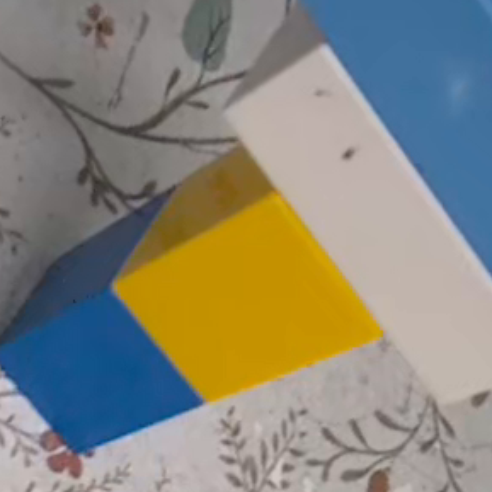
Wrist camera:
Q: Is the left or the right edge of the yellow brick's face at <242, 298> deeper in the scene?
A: the left edge
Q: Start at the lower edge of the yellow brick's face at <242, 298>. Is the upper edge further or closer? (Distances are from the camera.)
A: closer
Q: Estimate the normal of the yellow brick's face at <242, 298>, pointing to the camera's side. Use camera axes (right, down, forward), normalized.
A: x=-0.35, y=0.61, z=-0.71
